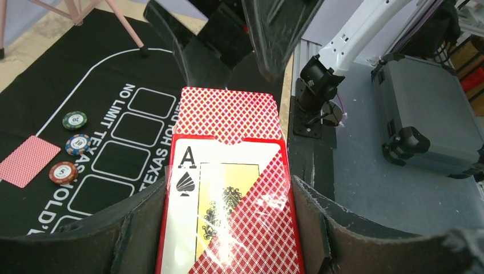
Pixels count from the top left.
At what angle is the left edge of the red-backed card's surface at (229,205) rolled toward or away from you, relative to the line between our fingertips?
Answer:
8° toward.
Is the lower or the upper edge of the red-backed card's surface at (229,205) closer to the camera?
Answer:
Lower.
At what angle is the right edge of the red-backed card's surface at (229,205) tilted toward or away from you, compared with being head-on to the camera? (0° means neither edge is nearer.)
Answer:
5° away.
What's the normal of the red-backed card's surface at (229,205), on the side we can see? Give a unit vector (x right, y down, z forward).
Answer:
(0.13, -0.58, -0.80)
